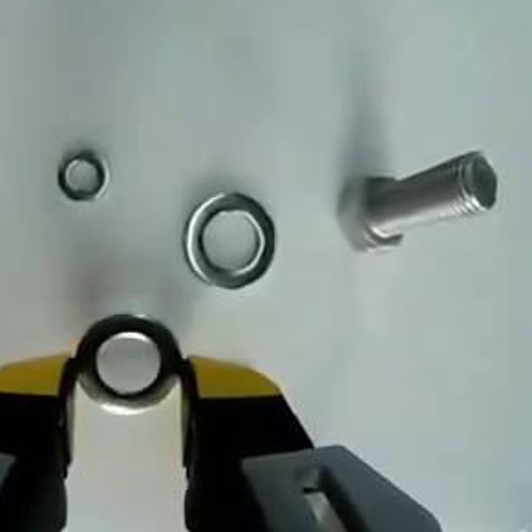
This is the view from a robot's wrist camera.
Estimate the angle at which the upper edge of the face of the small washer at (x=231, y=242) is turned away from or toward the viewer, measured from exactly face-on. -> 5 degrees away
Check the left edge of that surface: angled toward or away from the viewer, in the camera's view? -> toward
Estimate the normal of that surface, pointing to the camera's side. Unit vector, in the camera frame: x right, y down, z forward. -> x=0.36, y=-0.03, z=-0.93
